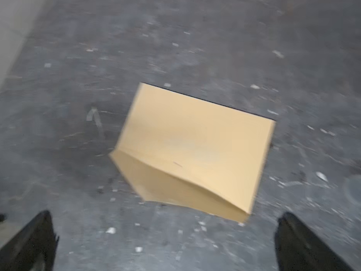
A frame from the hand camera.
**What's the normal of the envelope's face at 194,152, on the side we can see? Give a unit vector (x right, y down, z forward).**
(-0.42, -0.21, -0.88)

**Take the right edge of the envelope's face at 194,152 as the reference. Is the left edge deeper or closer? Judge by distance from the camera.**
Deeper.

